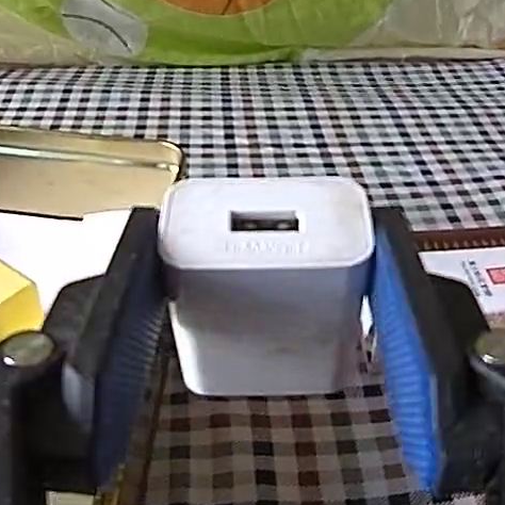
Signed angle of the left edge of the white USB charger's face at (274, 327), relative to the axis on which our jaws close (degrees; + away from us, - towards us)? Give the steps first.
Normal (right, down, forward): x=0.00, y=0.77, z=-0.64
Line between the fingertips: x=1.00, y=0.00, z=0.00
Result: 0
